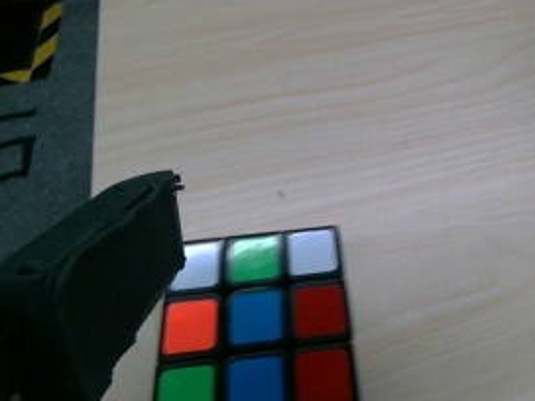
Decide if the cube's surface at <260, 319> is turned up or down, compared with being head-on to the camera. Up
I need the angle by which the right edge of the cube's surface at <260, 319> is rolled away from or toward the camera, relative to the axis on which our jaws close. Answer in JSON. {"direction": "away", "degrees": 1}
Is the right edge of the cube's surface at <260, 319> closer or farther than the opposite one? Closer
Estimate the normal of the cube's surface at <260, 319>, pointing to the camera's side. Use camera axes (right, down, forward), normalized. (-0.15, -0.49, -0.86)
